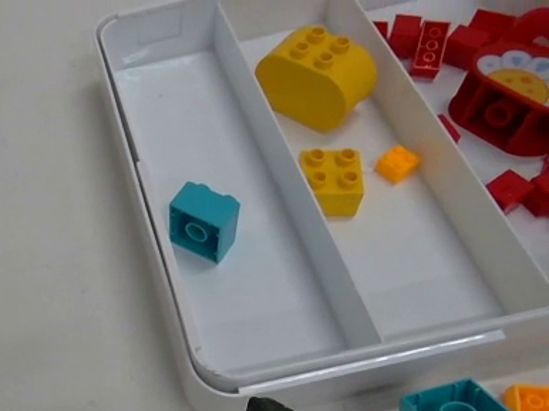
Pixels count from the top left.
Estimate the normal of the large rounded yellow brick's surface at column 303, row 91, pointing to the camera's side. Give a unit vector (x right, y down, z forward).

x=-0.52, y=0.56, z=-0.64

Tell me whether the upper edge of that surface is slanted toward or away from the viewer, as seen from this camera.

toward

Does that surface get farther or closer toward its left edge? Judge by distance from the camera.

farther

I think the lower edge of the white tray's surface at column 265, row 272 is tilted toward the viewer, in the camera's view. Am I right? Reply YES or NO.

YES

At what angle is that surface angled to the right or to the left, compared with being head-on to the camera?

right by 9 degrees

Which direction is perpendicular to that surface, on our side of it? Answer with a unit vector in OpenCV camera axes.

x=0.13, y=-0.64, z=-0.75

